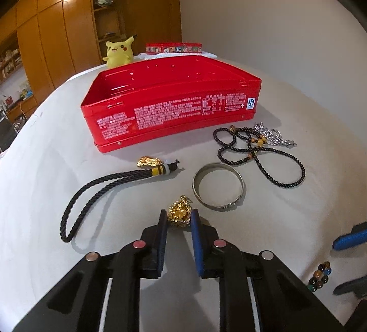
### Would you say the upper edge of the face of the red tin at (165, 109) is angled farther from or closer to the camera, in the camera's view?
Closer

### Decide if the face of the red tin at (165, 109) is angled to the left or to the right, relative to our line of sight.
Right

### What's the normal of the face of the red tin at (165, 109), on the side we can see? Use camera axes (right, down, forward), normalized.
x=0.35, y=0.68, z=-0.65

